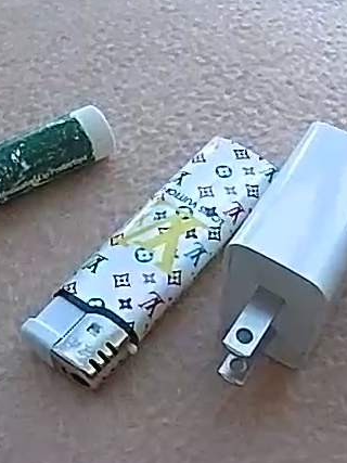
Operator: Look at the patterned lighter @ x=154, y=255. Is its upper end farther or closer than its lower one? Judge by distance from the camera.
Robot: Farther
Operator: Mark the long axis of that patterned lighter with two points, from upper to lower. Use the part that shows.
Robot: x=253, y=145 and x=53, y=367
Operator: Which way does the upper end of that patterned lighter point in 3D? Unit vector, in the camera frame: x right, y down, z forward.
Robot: [0.58, -0.65, 0.49]
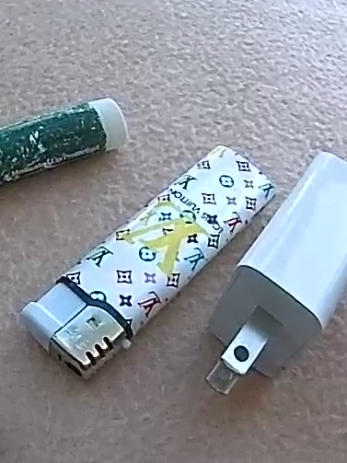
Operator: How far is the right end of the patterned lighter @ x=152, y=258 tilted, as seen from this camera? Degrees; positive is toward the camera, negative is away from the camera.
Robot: -29
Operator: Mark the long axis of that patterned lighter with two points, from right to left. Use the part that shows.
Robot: x=251, y=160 and x=50, y=356
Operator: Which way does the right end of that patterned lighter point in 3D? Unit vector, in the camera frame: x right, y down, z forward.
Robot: [0.62, -0.60, 0.51]
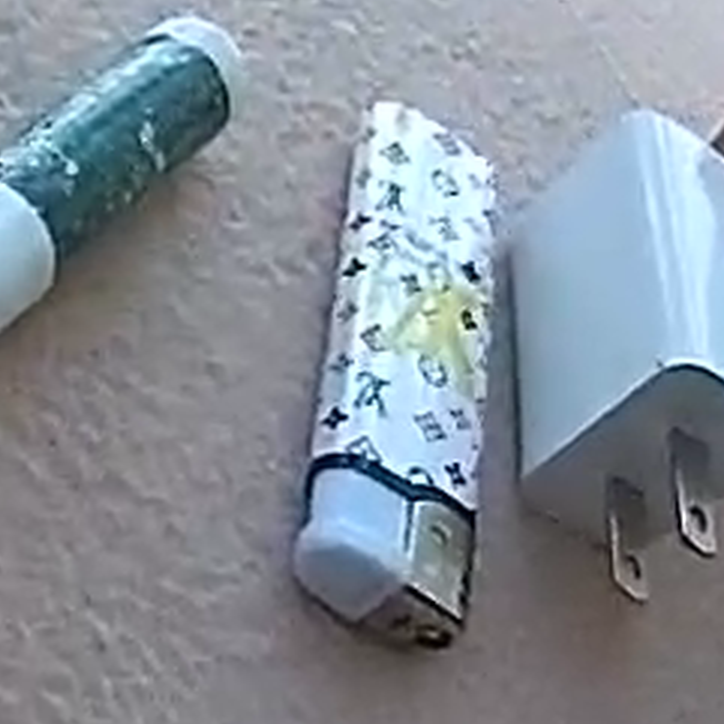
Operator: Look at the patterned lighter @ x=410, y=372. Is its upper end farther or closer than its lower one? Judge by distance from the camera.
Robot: Farther
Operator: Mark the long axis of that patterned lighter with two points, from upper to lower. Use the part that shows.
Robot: x=421, y=103 and x=385, y=641
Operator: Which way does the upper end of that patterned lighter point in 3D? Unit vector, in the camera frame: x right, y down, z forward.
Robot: [0.08, -0.73, 0.68]
